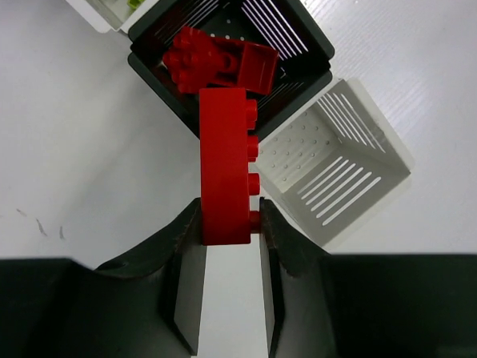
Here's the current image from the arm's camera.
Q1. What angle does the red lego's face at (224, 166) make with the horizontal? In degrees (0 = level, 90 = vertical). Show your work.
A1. Normal (right, down, forward): x=0.00, y=0.01, z=-1.00
Up: x=0.09, y=0.28, z=-0.96
Result: 16°

